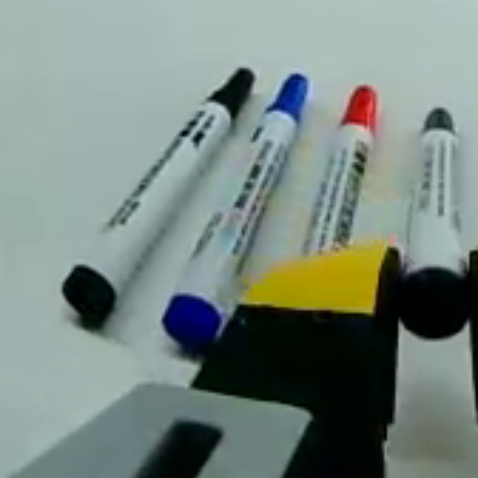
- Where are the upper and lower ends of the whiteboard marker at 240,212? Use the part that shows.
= 304,77 and 180,347
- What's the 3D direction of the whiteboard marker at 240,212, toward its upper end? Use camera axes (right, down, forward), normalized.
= [0.30, -0.68, 0.67]
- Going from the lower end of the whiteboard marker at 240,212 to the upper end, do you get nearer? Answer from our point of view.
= no
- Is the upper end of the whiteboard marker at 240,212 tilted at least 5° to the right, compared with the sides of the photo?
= yes
